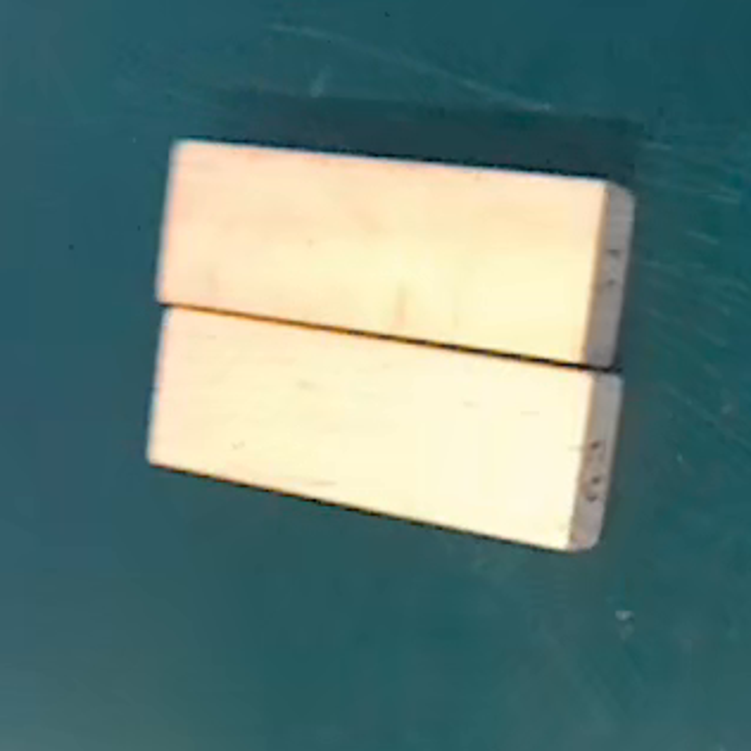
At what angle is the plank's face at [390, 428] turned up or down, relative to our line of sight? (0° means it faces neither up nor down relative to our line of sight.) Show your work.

Normal (right, down, forward): x=-0.45, y=-0.04, z=-0.89
Result: up by 1°

